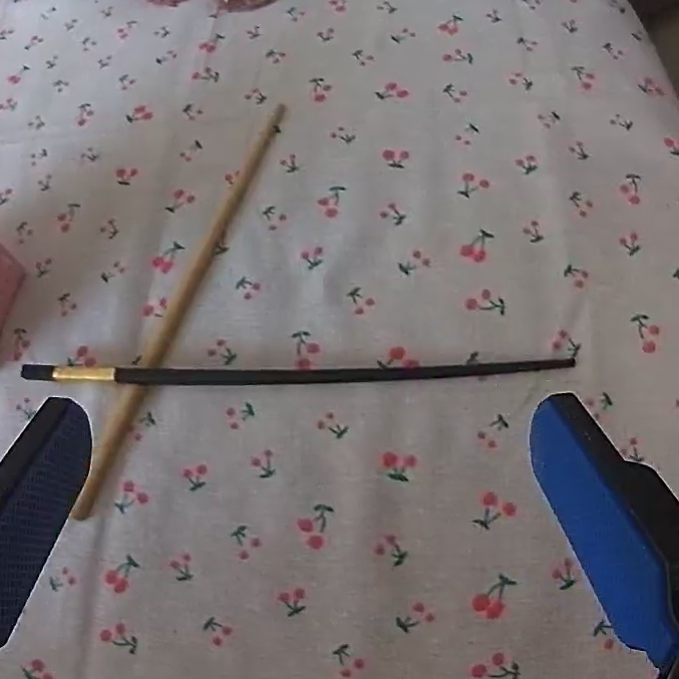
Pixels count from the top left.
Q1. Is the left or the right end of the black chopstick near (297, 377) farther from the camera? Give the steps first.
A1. Ends: right (574, 362); left (21, 372)
Axis, left to right (right, down, forward): (0.99, -0.03, -0.10)
Result: the left end

